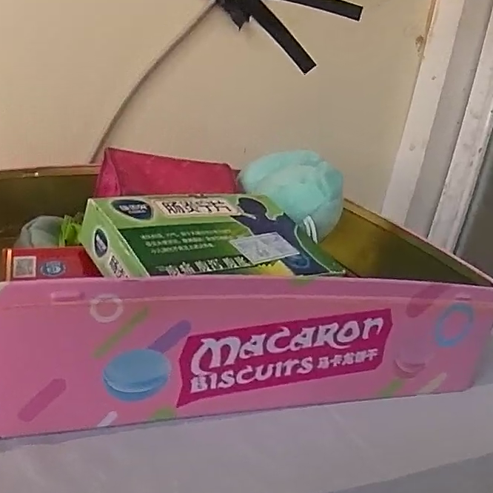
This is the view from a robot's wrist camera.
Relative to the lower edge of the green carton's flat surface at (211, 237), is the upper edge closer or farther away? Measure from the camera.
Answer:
farther away
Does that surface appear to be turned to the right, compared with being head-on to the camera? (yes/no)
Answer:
yes
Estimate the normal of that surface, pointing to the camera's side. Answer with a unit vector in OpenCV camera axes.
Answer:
[0.40, -0.78, -0.48]
